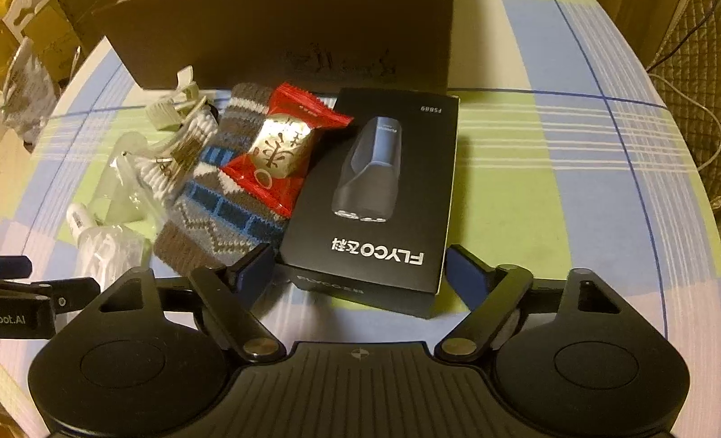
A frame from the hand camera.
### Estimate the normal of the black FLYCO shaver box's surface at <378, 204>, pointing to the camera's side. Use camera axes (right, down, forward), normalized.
(-0.12, -0.43, -0.89)

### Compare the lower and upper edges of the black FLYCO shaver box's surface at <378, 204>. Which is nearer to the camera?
The lower edge

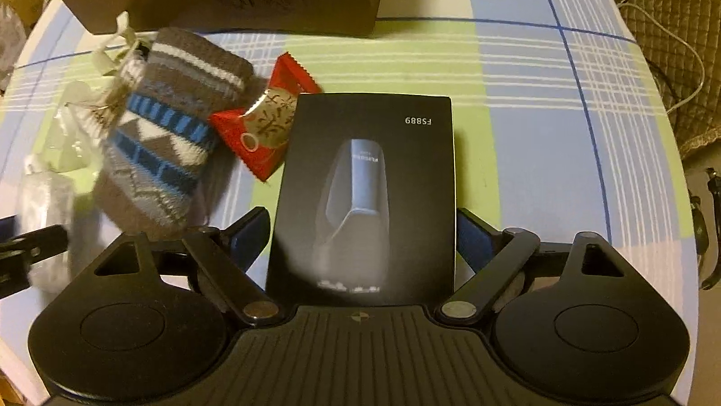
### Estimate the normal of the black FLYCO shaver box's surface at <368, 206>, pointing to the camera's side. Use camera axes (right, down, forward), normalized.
(-0.08, -0.27, -0.96)

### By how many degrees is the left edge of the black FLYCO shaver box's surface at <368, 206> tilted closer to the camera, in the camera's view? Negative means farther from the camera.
-3

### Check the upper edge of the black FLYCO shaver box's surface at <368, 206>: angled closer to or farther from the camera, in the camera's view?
Farther from the camera

